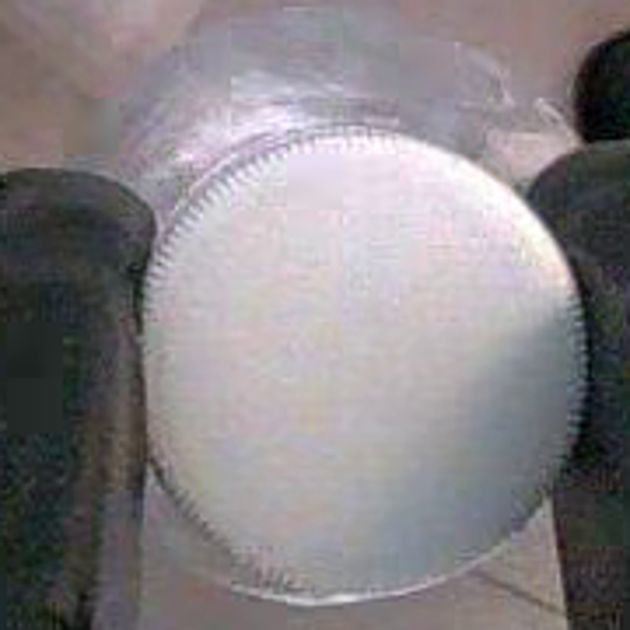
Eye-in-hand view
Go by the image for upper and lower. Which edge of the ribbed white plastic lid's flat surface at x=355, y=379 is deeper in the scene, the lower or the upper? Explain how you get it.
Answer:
Normal (right, down, forward): (-0.04, 0.22, -0.98)
Result: Lower.
